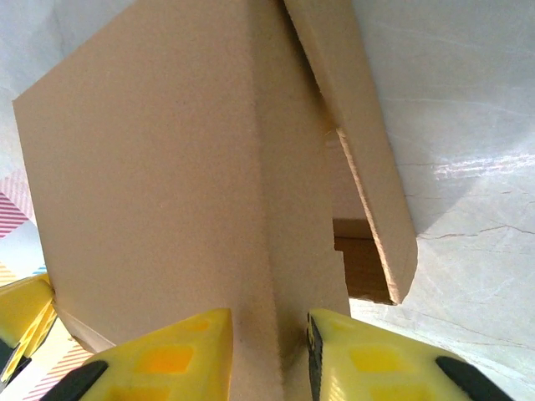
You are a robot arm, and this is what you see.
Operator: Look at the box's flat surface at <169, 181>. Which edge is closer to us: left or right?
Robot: Right.
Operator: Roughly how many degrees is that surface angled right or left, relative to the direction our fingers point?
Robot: Left by 41°.
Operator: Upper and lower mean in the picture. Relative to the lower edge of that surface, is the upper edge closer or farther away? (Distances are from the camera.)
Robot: Closer.
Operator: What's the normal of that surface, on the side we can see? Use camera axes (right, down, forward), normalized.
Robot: (-0.65, 0.18, -0.74)
